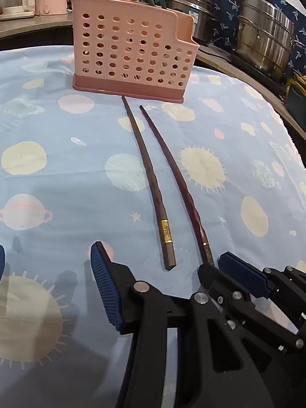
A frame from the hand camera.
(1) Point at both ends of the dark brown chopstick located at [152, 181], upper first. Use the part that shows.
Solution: [122, 95] and [170, 269]
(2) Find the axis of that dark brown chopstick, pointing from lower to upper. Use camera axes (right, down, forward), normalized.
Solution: [-0.21, -0.84, 0.51]
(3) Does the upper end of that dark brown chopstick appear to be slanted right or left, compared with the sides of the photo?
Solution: left
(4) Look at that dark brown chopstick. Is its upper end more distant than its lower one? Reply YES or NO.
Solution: YES
